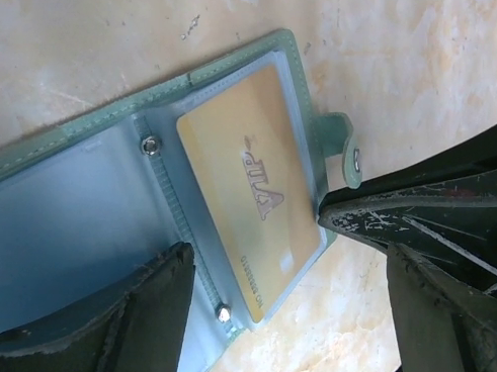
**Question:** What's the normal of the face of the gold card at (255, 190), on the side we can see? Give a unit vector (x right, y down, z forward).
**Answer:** x=0.71, y=0.09, z=-0.70

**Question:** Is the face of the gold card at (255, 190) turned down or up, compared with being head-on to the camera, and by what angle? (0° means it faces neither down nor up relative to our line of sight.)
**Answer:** Down by 8°.

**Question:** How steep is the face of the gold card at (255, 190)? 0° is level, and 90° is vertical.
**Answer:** 2°.

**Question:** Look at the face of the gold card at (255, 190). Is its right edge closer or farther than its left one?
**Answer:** Farther.

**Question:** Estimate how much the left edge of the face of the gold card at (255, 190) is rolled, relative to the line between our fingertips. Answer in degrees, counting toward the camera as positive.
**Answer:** 51

